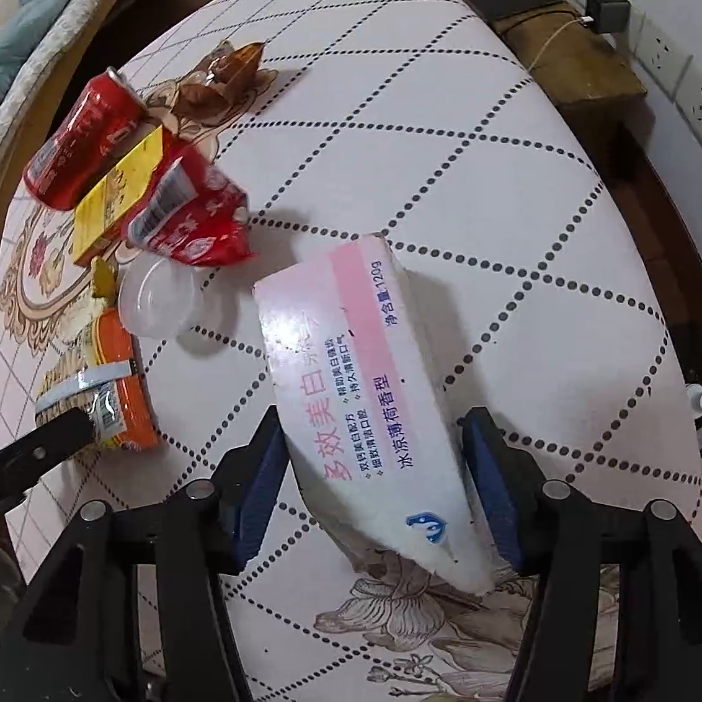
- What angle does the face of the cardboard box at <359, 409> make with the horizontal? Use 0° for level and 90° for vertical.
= 1°.
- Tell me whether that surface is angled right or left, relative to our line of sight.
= Left.
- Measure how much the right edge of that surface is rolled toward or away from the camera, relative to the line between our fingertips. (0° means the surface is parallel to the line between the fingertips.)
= Toward by 16°.
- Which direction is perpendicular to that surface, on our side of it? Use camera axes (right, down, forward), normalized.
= [-0.33, -0.12, -0.94]
